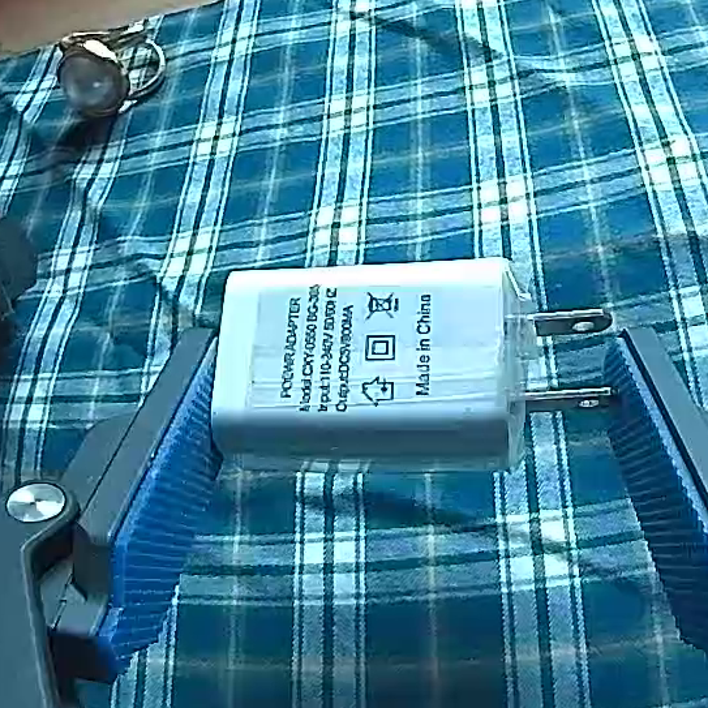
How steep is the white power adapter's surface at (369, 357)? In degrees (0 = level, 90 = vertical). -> 8 deg.
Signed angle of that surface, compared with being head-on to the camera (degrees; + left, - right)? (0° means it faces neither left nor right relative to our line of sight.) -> 10
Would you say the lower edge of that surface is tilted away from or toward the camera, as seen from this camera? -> Toward the camera.
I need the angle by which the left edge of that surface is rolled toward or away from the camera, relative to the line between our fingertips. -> 6 deg away from the camera.
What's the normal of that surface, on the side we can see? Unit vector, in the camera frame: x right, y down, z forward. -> (-0.18, -0.37, -0.91)
